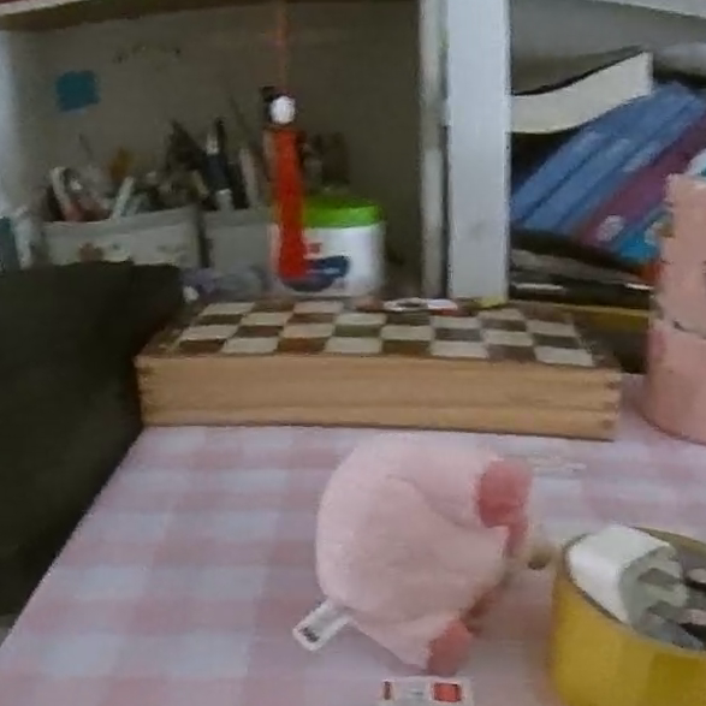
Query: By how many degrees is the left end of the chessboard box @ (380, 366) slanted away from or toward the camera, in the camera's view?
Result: 4 degrees away
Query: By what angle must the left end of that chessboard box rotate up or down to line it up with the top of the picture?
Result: turn it 3 degrees down
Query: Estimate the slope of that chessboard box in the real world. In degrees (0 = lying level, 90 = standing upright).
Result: 0 degrees
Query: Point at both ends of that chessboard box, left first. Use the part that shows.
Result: (137, 364) and (621, 386)
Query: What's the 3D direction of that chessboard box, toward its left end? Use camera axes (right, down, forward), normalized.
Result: x=-1.00, y=-0.03, z=0.09
